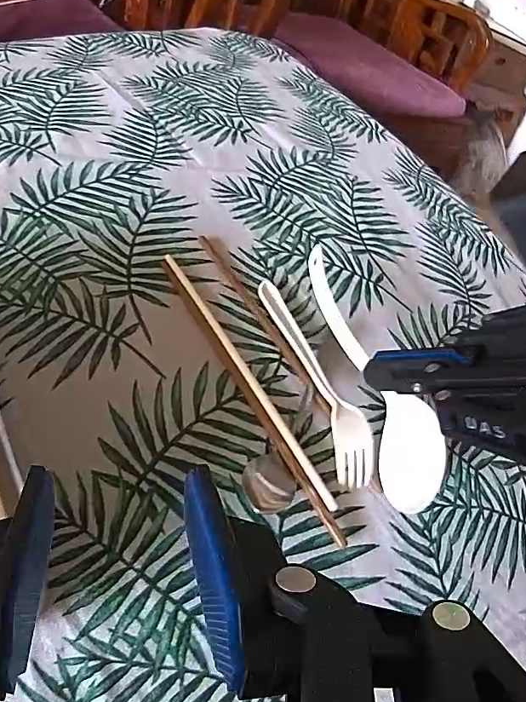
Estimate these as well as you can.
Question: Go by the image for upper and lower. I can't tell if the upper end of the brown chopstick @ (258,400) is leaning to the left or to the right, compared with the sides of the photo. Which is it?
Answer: Left

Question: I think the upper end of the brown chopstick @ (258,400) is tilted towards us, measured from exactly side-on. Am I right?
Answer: No

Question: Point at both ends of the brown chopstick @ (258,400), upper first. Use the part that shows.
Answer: (163,258) and (347,544)

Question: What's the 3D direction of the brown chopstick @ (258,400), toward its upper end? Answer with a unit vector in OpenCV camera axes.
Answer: (-0.53, -0.75, 0.40)

